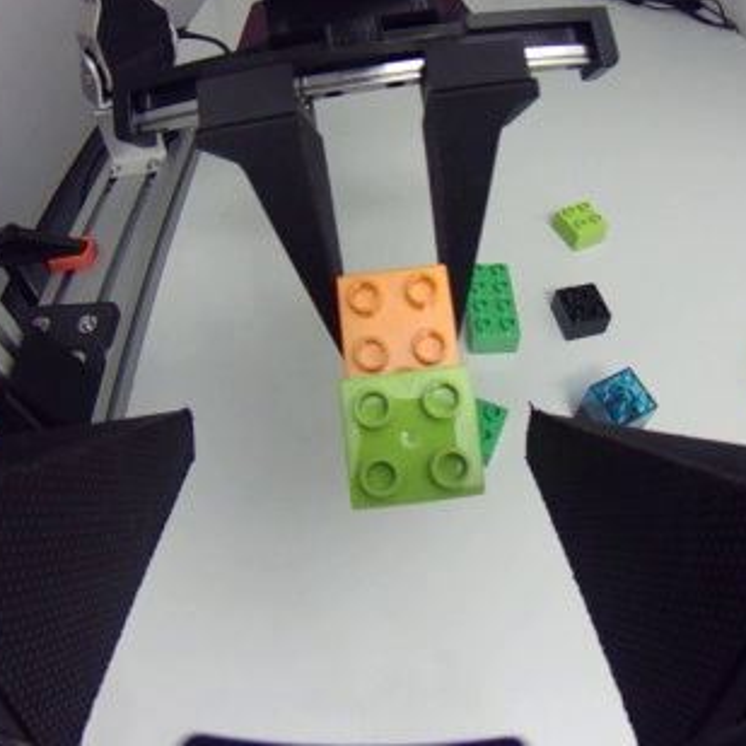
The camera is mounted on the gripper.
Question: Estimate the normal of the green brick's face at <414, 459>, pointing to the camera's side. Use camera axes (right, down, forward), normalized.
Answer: (-0.01, -0.17, -0.99)

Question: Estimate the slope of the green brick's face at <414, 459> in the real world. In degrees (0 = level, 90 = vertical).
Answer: 23 degrees

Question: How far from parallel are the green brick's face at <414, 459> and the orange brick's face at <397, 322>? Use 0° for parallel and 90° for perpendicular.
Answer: 2 degrees

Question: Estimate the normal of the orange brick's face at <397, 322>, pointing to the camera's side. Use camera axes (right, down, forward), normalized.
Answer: (-0.03, -0.20, -0.98)

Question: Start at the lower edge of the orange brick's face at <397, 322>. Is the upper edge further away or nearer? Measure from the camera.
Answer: Further away

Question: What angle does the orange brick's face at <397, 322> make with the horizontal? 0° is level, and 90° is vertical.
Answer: 21 degrees

